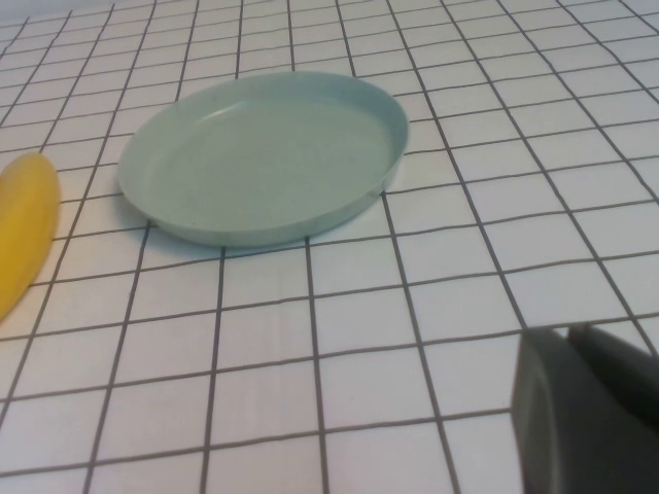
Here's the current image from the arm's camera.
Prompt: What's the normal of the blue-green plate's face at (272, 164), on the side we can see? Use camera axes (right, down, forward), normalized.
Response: (-0.12, -0.73, -0.67)

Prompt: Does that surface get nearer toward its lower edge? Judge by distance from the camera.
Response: yes

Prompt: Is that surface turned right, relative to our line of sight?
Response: no

